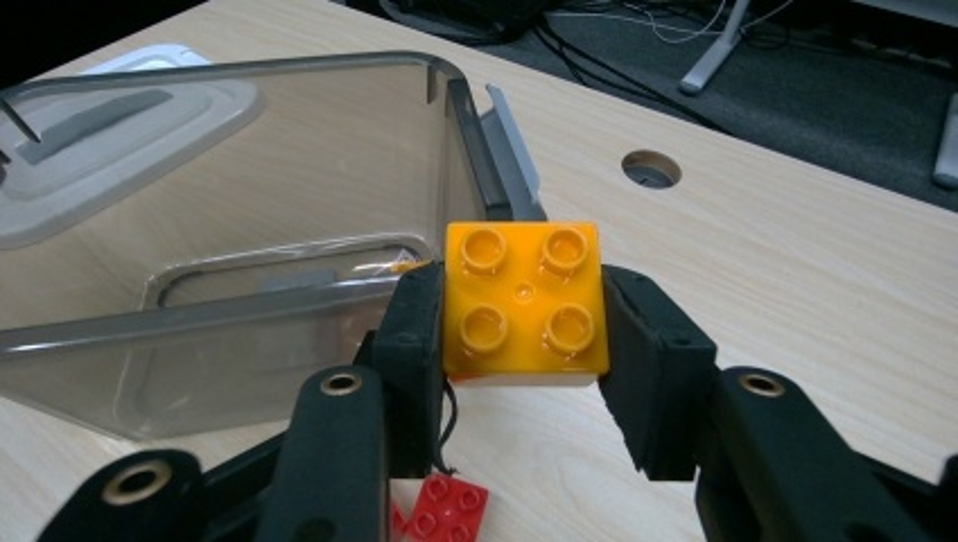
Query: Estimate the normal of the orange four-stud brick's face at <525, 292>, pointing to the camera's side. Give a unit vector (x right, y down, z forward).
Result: x=-0.04, y=-0.33, z=-0.94
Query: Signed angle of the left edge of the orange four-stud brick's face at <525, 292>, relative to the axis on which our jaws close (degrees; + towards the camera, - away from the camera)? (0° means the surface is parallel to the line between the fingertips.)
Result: -3
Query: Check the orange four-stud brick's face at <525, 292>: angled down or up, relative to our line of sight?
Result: up
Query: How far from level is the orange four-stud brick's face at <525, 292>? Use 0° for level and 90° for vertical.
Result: 19°
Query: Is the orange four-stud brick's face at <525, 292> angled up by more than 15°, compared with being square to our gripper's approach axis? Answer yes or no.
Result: yes
